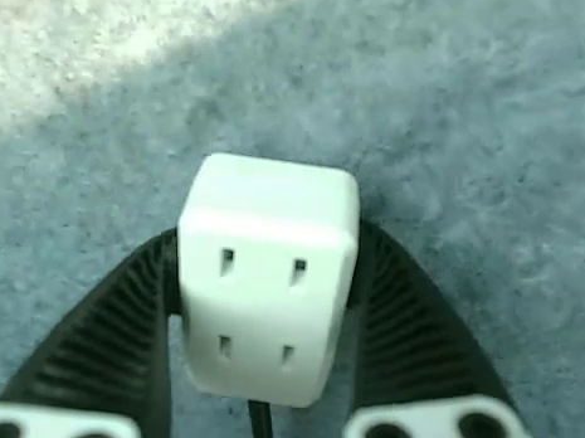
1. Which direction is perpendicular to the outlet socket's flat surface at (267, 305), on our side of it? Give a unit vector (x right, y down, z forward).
(-0.10, 0.59, -0.80)
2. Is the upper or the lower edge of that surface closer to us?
The upper edge
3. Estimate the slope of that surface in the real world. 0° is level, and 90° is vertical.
8°
